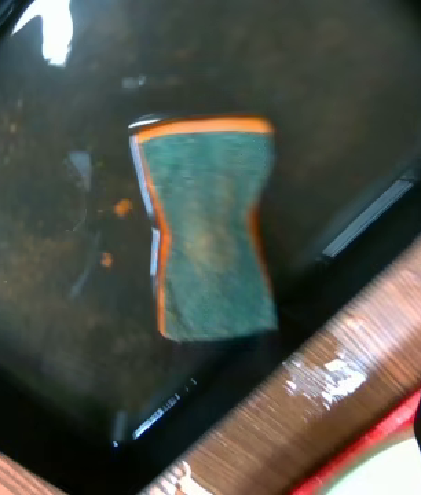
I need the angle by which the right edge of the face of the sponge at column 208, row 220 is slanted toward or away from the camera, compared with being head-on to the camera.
2 deg away.
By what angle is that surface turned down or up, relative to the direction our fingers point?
7 deg up.
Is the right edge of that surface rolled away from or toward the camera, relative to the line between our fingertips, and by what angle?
0 deg.
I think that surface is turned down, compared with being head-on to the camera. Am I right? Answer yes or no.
Yes.
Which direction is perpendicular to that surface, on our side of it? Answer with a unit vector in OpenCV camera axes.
x=0.04, y=0.32, z=-0.95
